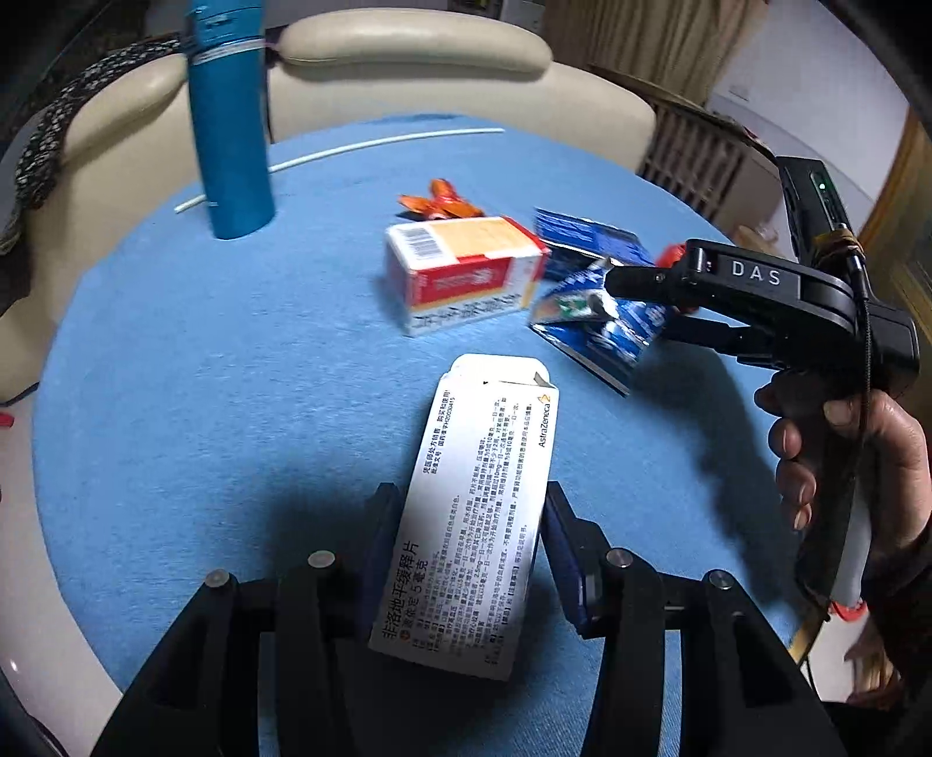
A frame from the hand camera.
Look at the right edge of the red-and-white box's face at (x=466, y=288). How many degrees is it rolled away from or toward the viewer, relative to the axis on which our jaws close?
away by 24 deg
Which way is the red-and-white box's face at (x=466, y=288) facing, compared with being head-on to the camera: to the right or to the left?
right
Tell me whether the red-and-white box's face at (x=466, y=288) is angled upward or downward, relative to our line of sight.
down
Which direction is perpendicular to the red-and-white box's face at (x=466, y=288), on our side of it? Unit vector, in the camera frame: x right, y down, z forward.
[0.41, 0.77, -0.49]
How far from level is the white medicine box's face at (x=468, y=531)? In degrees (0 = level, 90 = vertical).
18 deg
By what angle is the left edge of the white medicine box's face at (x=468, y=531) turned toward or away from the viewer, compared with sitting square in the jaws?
away by 10 deg
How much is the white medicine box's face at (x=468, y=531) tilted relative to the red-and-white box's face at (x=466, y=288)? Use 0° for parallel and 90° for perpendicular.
87 deg
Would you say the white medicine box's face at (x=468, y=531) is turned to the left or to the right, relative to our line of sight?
left
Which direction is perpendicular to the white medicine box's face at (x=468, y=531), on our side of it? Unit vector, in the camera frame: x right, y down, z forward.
[-0.15, -0.52, -0.84]
